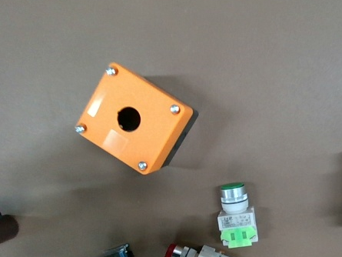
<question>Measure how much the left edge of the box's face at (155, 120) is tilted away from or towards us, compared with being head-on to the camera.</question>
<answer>20° away from us</answer>
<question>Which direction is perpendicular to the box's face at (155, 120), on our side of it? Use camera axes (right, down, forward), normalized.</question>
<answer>[-0.30, -0.01, -0.95]</answer>
